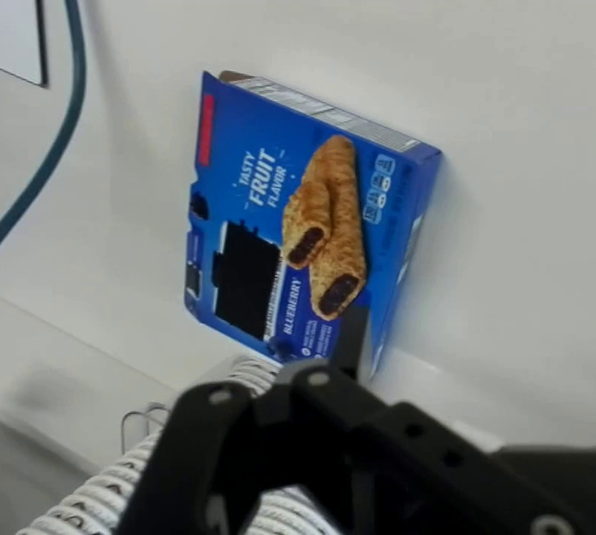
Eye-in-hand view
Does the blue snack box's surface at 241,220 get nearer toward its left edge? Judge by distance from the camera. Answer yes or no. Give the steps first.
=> Normal (right, down, forward): [-0.55, 0.37, -0.75]
Result: no
